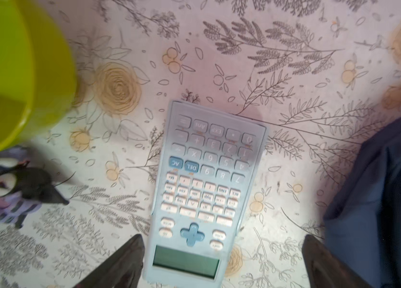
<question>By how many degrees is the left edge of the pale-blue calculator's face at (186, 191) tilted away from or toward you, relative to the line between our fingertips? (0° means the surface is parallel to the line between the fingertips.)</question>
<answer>away from me by 1°</answer>
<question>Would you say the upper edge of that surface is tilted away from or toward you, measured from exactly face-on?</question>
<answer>toward me</answer>
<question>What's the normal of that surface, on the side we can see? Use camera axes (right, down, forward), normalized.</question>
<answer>x=-0.14, y=0.20, z=-0.97</answer>
